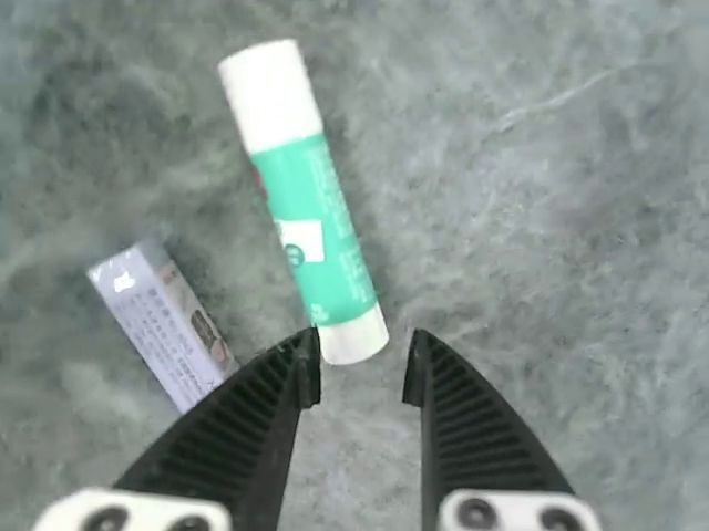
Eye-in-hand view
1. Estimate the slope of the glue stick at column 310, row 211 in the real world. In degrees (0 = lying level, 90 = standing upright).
3°
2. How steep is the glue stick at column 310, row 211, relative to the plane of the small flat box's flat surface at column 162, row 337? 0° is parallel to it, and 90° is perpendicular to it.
4°
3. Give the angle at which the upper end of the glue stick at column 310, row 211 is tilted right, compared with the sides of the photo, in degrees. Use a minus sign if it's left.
-19
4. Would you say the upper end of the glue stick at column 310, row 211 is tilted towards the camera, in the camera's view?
yes
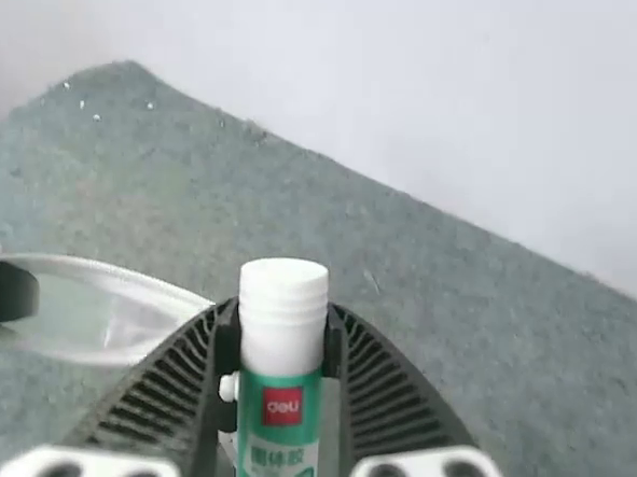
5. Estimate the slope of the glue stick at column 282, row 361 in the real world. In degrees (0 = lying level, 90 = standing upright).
54°
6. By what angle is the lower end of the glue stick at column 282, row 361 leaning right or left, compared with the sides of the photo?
1° left
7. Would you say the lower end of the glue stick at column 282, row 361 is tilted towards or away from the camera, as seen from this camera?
away from the camera
